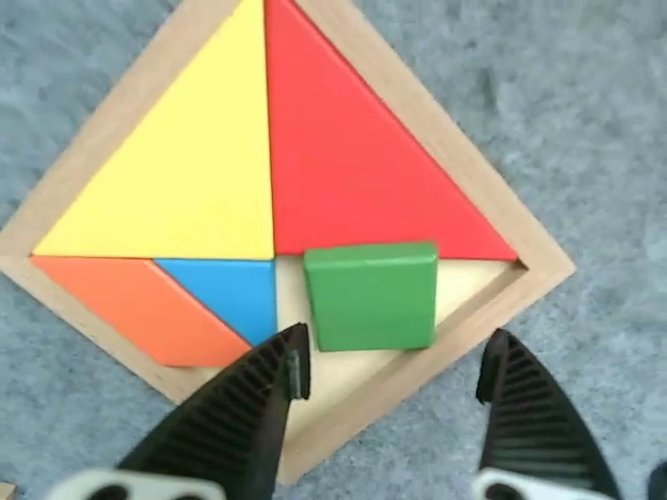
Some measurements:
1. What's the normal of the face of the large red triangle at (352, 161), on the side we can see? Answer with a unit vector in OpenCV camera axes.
[-0.01, 0.36, -0.93]
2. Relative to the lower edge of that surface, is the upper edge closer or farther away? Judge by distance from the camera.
Closer
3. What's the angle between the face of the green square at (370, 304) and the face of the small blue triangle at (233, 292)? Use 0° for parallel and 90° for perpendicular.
11°
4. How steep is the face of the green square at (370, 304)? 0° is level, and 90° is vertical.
13°
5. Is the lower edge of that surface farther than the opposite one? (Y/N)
Y
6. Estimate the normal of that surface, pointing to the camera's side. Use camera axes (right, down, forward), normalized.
[-0.02, 0.55, -0.83]
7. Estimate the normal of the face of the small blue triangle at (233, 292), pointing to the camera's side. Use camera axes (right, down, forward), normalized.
[-0.02, 0.38, -0.92]
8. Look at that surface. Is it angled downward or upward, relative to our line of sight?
Downward
